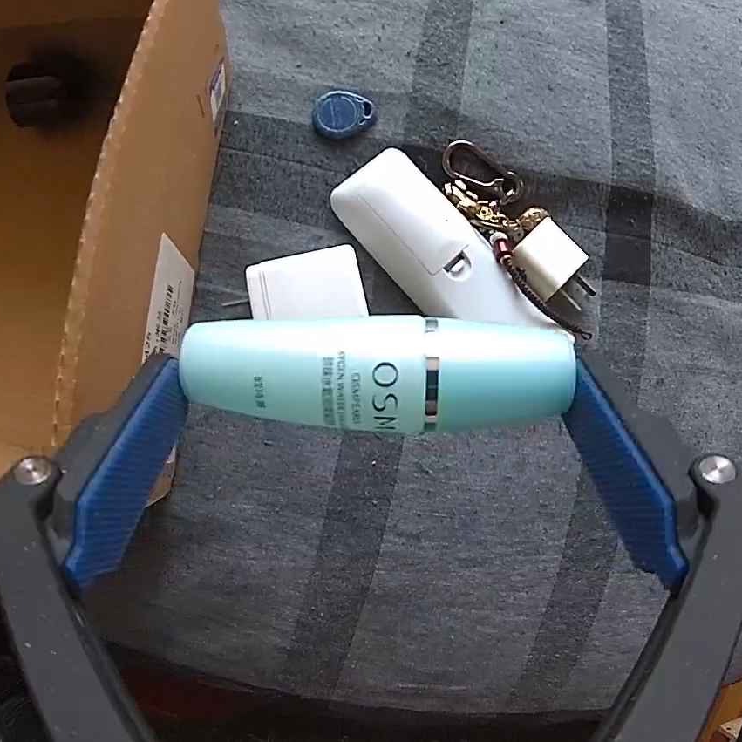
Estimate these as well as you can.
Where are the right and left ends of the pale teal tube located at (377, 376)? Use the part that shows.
(576, 374) and (178, 363)
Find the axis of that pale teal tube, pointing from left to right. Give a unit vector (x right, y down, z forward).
x=1.00, y=0.03, z=-0.05
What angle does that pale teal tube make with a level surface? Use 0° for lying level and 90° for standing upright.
4°
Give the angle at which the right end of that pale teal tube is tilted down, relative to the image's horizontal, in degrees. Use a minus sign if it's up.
2
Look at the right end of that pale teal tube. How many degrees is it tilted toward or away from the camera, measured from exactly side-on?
toward the camera by 2°
